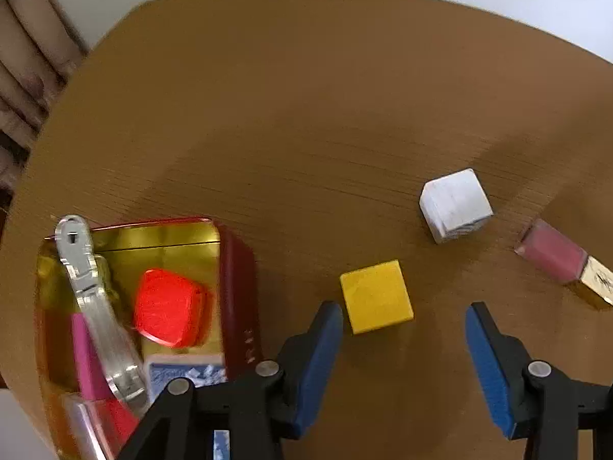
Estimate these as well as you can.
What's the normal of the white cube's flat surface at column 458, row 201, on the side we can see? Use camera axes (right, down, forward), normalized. (-0.25, -0.26, -0.93)
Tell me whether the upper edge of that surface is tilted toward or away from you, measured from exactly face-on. away from me
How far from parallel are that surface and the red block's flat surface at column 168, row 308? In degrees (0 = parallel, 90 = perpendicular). 12°
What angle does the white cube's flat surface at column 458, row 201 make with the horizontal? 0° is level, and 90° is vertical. 4°
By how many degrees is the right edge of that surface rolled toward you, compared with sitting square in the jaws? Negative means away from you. -2
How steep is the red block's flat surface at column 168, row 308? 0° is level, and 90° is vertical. 8°
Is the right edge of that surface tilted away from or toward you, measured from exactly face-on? toward me
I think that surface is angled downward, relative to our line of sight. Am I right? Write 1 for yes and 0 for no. 0
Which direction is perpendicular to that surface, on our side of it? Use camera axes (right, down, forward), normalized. (-0.09, -0.39, -0.92)
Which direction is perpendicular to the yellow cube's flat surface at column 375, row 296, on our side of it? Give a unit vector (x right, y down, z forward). (-0.20, -0.29, -0.94)
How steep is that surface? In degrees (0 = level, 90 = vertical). 1°
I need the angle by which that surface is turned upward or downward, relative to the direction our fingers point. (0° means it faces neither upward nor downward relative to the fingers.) 34° upward
